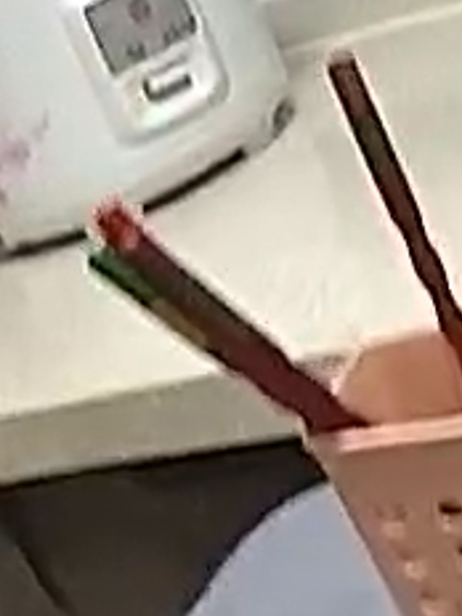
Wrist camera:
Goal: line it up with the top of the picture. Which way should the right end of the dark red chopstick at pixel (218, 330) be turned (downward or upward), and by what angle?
turn it upward by 39 degrees
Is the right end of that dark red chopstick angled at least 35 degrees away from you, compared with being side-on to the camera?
nope
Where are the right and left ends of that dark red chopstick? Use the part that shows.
(351, 436) and (86, 223)
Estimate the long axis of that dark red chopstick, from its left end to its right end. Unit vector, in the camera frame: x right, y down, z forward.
x=0.74, y=0.60, z=0.29
